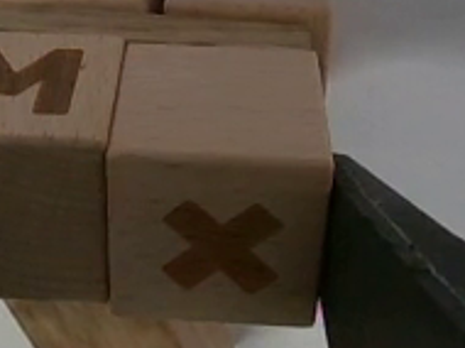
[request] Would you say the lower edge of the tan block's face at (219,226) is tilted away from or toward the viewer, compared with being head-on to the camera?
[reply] away
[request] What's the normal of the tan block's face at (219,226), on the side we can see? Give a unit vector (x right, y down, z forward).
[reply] (0.00, 0.54, -0.84)
